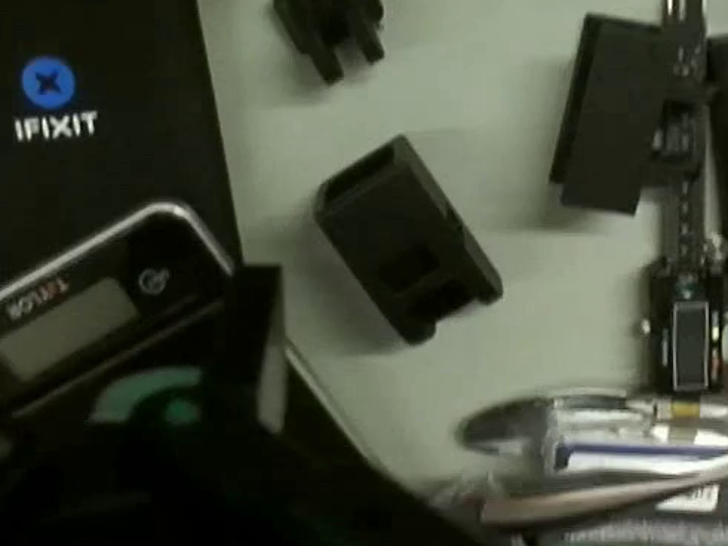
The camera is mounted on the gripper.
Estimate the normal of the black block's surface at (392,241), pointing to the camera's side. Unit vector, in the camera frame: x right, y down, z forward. (0.01, 0.34, -0.94)
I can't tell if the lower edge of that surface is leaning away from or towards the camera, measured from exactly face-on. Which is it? Away
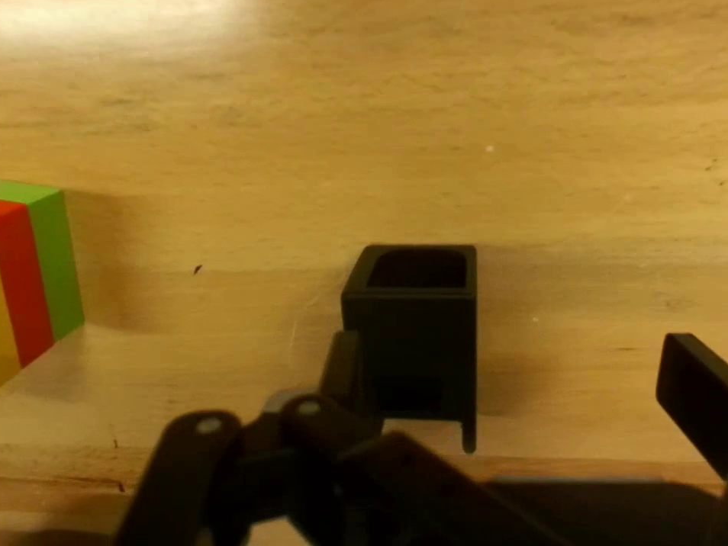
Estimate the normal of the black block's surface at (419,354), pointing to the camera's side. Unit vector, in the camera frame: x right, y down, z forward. (-0.17, 0.41, -0.89)
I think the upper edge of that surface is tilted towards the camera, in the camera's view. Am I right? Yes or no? Yes
